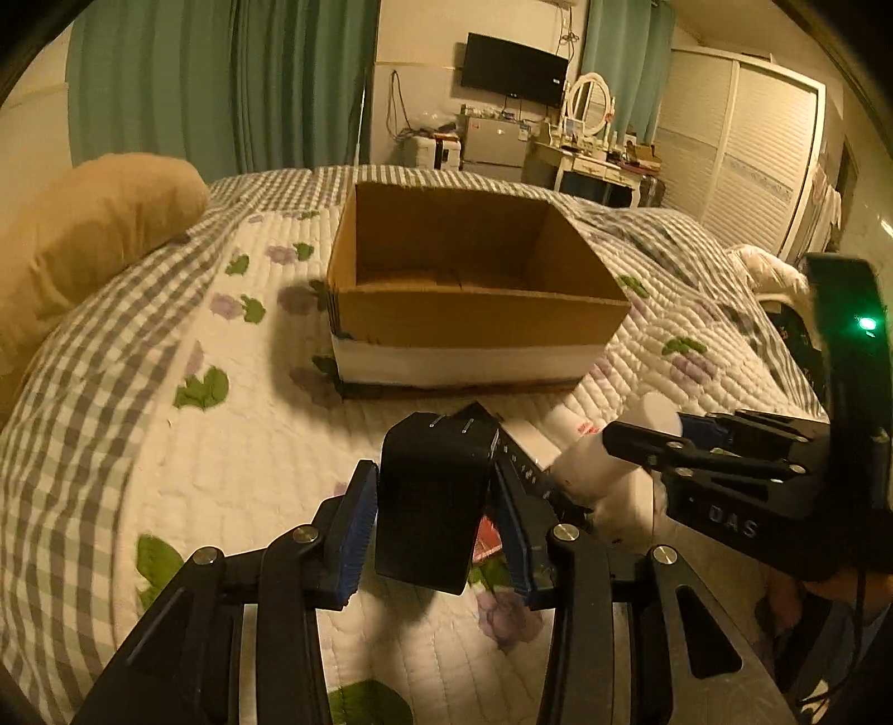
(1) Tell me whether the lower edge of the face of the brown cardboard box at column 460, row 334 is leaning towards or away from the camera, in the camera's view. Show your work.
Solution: Normal (right, down, forward): (0.18, 0.72, -0.67)
Result: away
